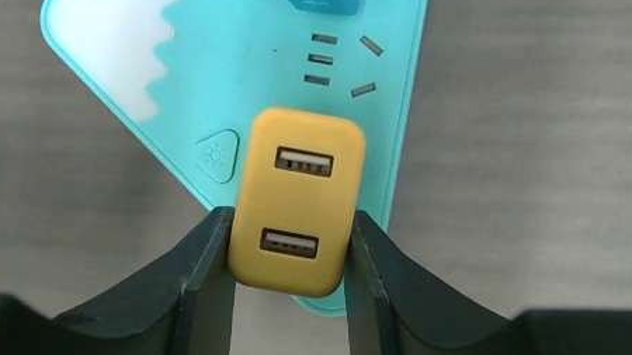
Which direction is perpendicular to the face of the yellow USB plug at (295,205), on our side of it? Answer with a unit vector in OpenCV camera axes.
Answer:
[0.02, -0.05, -1.00]
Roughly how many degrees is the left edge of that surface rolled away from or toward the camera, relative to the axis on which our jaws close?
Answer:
0°
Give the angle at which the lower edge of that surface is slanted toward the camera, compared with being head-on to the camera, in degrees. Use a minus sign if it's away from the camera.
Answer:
0
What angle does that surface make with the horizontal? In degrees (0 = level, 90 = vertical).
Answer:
13°
